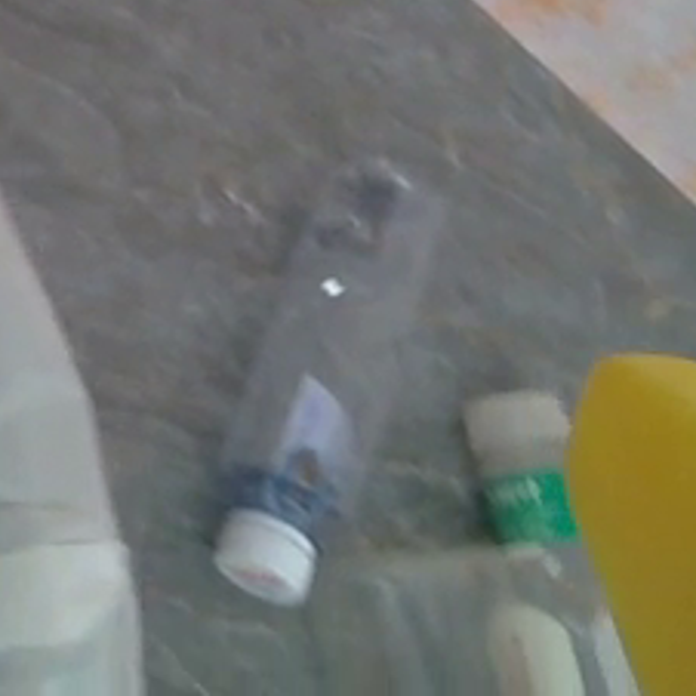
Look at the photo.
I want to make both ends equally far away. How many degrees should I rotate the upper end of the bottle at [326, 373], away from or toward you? Turn it toward me by 26°.
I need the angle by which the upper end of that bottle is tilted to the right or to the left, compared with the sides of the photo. To the right by 19°.
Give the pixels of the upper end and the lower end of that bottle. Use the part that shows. [395, 166] and [251, 593]
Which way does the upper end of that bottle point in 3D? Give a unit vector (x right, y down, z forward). x=0.31, y=-0.84, z=0.45
